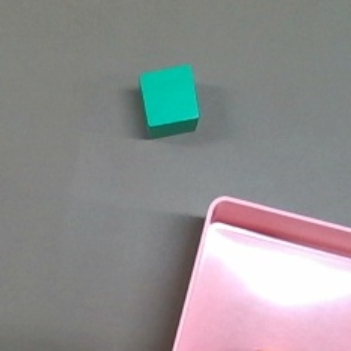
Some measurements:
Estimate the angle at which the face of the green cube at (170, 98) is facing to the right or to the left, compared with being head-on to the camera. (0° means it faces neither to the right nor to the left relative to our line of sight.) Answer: left by 3°
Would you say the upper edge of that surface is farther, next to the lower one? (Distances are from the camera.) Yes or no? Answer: yes
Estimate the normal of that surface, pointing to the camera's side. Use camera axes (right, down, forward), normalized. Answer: [-0.03, -0.12, -0.99]
